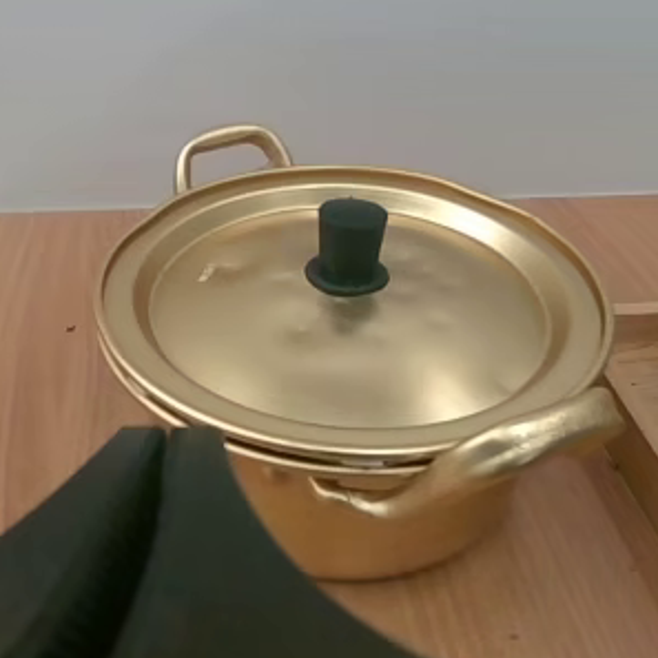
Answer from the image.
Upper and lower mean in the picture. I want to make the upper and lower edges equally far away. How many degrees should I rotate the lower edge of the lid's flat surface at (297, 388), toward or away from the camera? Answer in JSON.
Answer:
{"turn": "away", "degrees": 51}
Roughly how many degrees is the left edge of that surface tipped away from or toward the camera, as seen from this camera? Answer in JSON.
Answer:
{"direction": "toward", "degrees": 1}
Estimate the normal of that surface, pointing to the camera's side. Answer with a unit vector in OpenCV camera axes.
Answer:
x=0.03, y=-0.81, z=-0.58
